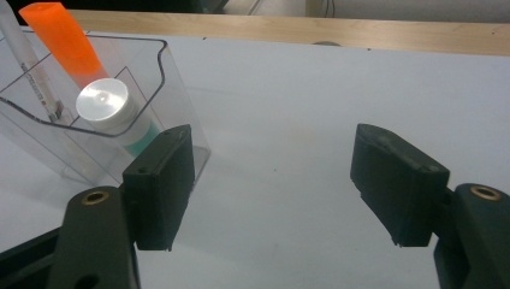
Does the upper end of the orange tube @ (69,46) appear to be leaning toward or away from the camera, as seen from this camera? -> Toward.
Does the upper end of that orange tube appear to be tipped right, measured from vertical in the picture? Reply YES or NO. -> NO
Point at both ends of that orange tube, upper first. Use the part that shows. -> (34,2) and (97,82)
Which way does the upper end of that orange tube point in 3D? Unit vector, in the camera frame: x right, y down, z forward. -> (-0.16, -0.62, -0.77)
